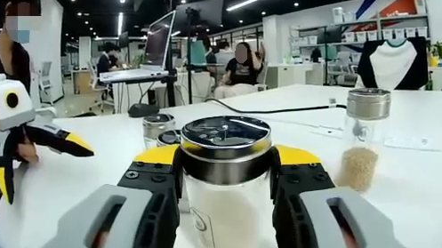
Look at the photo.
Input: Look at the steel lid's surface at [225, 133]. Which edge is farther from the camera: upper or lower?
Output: upper
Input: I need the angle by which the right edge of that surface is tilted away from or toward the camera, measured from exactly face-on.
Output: toward by 1 deg
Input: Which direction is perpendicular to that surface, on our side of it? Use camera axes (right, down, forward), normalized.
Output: (-0.02, -0.92, -0.40)
